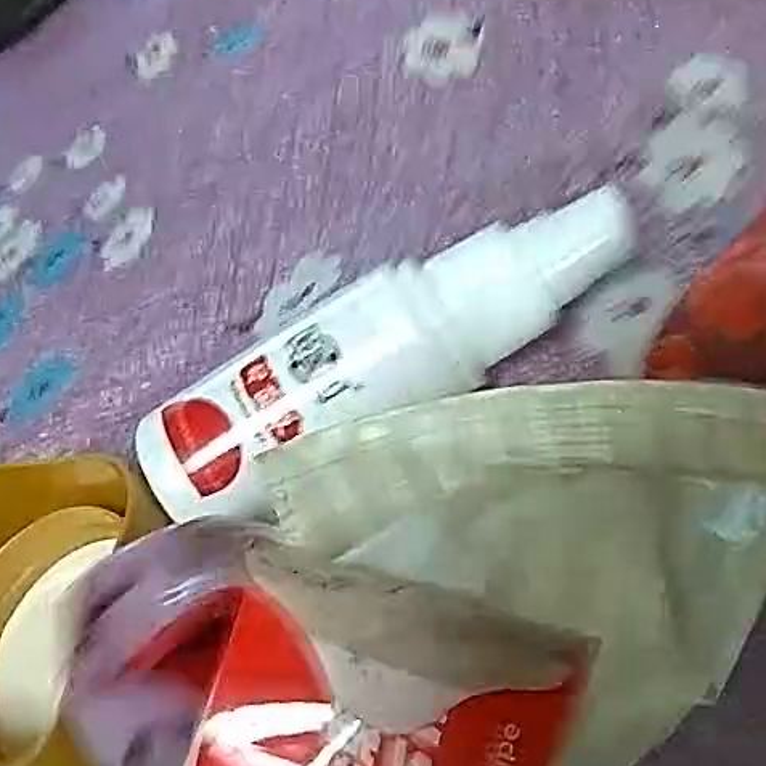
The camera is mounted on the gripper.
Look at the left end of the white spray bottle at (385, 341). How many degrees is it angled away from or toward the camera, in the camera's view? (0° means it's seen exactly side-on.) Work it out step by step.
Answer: Ends: left (134, 472); right (639, 221)
Axis, right to left (right, down, forward): x=-0.89, y=0.45, z=-0.06
Result: 5 deg toward the camera
